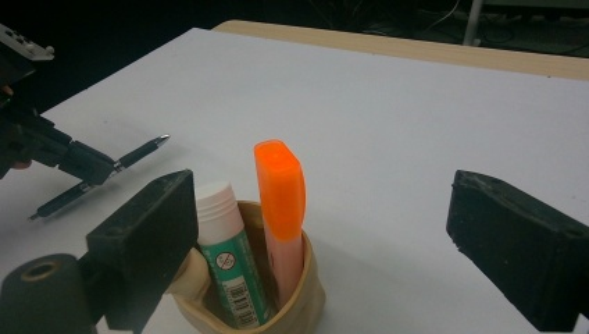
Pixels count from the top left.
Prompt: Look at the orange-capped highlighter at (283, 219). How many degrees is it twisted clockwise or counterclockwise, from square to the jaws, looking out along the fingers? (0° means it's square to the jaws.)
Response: counterclockwise by 3°

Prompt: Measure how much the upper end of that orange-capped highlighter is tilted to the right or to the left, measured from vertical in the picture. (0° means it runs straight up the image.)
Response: to the left by 4°

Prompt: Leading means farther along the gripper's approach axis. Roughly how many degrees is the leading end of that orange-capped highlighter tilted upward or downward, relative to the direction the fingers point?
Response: downward by 73°

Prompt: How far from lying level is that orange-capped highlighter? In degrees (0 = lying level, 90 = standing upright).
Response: 76°

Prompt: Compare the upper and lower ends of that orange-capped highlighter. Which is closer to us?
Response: the upper end

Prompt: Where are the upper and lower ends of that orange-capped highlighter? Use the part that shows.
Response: (277, 139) and (290, 307)

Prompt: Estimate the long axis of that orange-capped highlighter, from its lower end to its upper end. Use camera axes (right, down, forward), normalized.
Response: x=-0.03, y=-0.82, z=-0.57

